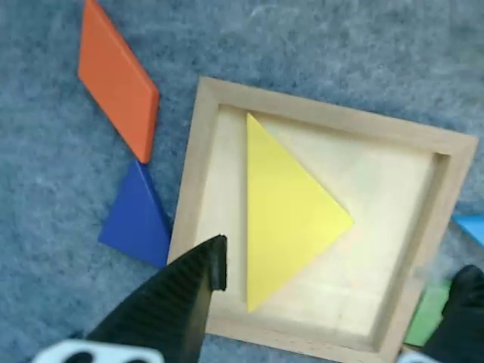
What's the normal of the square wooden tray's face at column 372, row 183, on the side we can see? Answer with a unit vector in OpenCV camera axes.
[-0.16, 0.24, -0.96]

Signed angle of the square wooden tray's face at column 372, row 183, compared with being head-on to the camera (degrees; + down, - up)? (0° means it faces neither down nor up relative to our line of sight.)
14

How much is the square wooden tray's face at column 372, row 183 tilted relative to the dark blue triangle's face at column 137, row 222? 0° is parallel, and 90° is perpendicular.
3 deg

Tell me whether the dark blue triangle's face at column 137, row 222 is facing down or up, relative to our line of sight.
down

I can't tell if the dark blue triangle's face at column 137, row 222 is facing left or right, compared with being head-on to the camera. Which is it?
left

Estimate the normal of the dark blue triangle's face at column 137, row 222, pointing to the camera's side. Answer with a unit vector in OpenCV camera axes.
[-0.11, 0.23, -0.97]

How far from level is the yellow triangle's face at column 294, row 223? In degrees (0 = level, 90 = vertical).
1 deg

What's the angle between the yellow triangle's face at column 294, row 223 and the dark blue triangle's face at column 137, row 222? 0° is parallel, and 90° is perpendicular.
2 deg

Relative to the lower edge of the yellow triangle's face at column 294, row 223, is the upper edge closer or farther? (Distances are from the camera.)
closer

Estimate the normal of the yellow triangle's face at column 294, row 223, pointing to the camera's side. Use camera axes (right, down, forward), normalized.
[-0.13, 0.20, -0.97]

